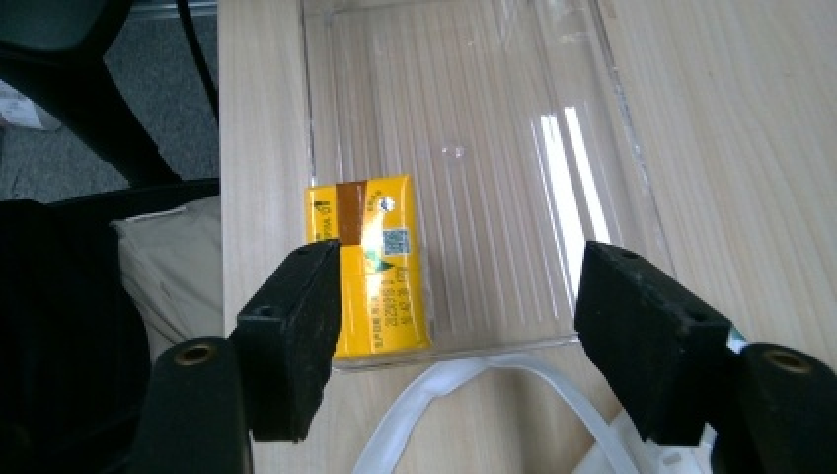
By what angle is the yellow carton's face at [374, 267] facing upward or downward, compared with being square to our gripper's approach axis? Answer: 32 degrees upward
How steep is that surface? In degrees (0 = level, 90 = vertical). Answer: 1 degree
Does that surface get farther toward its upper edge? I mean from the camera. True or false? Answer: true
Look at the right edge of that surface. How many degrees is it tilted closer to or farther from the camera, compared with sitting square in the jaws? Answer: 3 degrees closer to the camera
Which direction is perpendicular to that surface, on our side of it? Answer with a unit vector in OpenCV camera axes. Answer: [-0.04, -0.25, -0.97]
